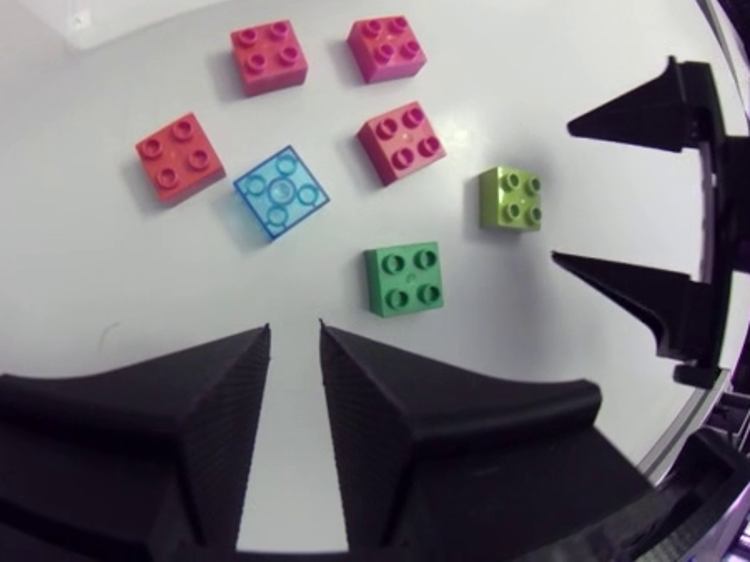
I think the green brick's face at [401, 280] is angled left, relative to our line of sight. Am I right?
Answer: No.
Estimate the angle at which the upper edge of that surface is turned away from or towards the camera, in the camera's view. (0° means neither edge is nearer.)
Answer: Towards by 2 degrees.
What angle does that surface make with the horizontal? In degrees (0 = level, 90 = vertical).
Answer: 1 degree.
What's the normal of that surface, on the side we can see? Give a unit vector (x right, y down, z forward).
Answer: x=0.31, y=0.04, z=-0.95
